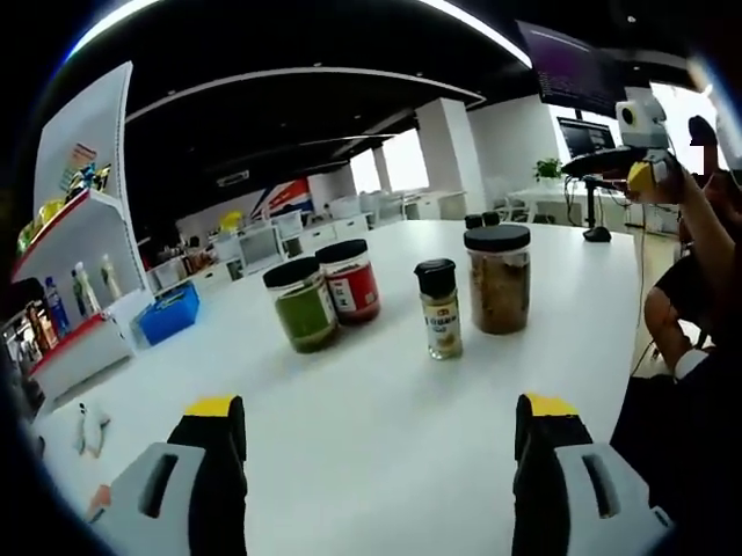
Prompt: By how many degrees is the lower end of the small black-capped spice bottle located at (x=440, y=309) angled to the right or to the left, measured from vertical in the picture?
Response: right by 8 degrees

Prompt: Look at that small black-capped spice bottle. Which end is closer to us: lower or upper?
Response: upper

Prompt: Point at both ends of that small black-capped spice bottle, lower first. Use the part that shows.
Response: (x=446, y=359) and (x=432, y=259)

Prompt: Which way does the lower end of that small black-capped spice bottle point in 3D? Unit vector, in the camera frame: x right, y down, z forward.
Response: (0.23, 0.93, 0.30)

